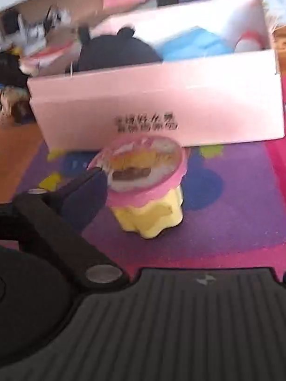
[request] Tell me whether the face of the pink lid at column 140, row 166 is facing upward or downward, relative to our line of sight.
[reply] up
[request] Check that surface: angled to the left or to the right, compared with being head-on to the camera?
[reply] left
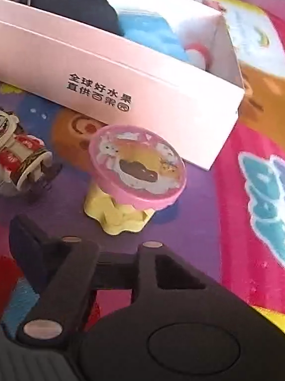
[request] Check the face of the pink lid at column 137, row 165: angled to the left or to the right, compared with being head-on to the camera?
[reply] right
